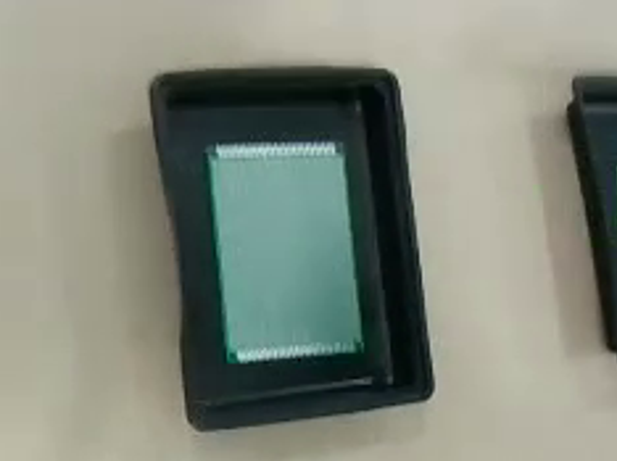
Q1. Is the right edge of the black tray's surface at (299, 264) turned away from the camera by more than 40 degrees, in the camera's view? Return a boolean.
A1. false

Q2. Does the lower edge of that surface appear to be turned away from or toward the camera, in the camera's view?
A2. toward the camera

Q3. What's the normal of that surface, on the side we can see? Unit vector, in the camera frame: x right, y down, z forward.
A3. x=0.33, y=-0.17, z=-0.93

